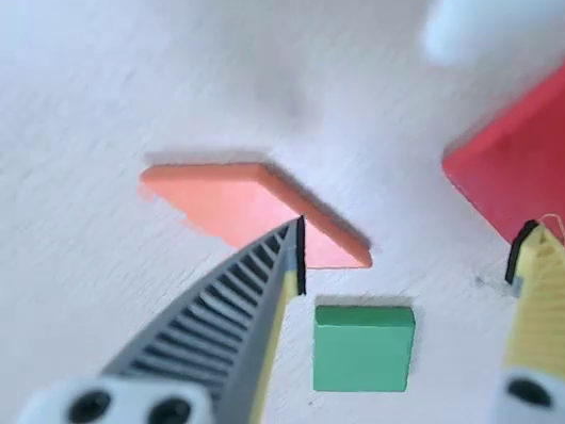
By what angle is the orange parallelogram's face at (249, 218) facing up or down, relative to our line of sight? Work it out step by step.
Normal (right, down, forward): x=-0.08, y=0.57, z=-0.82
Result: 36 deg down.
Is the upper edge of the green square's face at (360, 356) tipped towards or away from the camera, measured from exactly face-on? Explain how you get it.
Normal (right, down, forward): x=-0.07, y=0.53, z=-0.85
Result: Towards.
